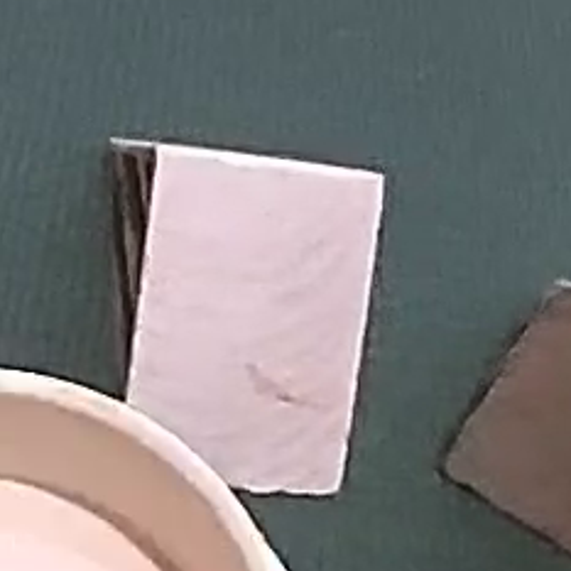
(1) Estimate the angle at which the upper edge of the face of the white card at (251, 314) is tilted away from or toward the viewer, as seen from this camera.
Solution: Toward by 8 degrees
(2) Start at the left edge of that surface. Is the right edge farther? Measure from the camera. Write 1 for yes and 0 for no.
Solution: 1
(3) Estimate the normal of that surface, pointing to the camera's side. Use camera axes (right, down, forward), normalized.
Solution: x=0.27, y=0.12, z=-0.96
